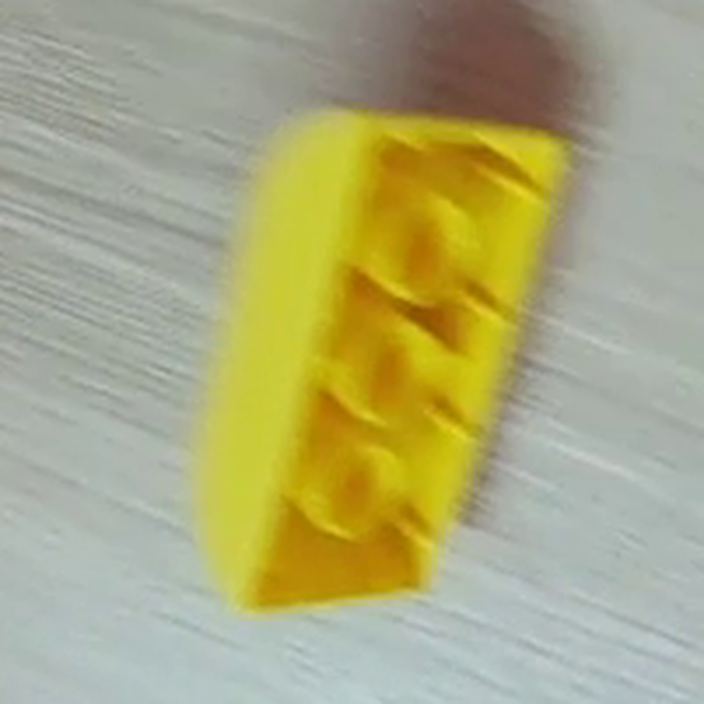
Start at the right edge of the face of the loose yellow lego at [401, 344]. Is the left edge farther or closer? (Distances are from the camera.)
Closer.
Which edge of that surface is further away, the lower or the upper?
The lower edge.
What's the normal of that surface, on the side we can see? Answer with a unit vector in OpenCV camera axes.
x=0.56, y=0.38, z=-0.74
